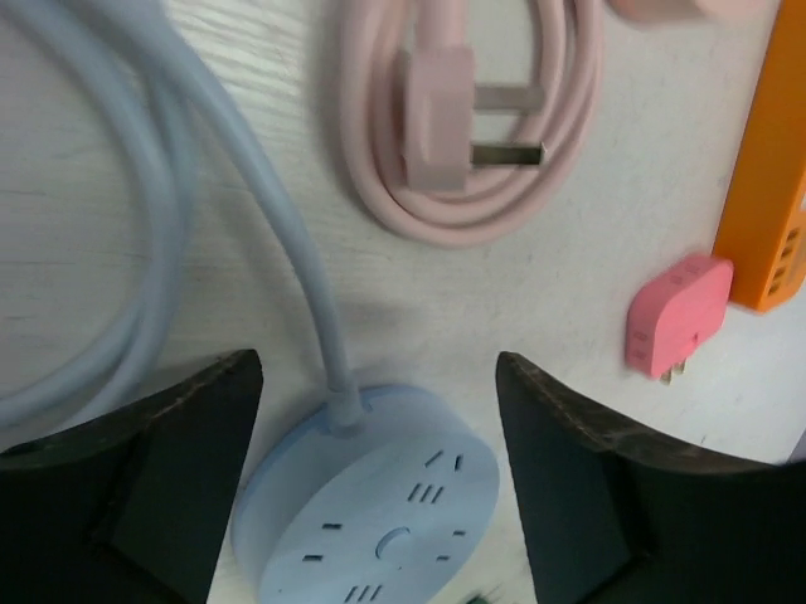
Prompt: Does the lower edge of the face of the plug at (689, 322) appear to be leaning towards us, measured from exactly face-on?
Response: No.

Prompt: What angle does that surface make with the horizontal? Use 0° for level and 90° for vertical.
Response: 1 degree.

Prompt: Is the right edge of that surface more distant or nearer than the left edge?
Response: More distant.

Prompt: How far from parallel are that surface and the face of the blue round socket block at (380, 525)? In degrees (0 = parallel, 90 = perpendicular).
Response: 2 degrees.

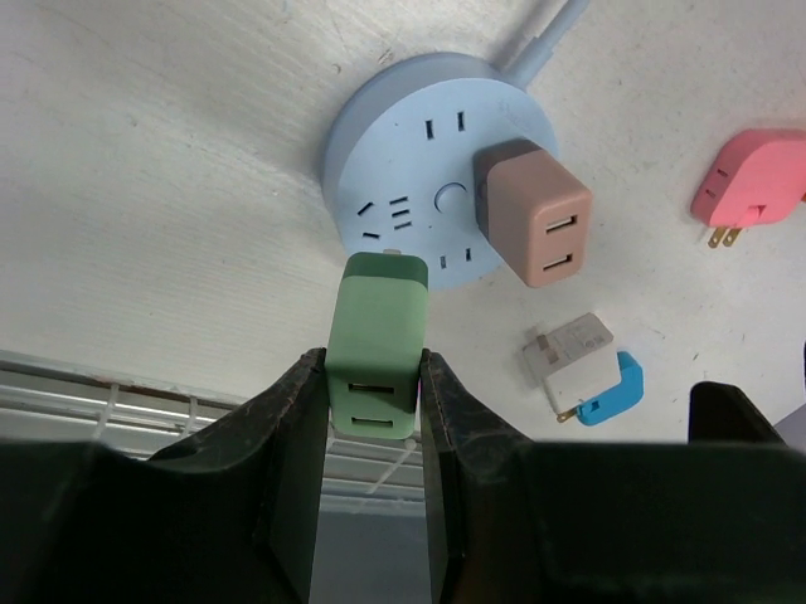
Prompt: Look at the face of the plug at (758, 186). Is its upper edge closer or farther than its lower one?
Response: Closer.

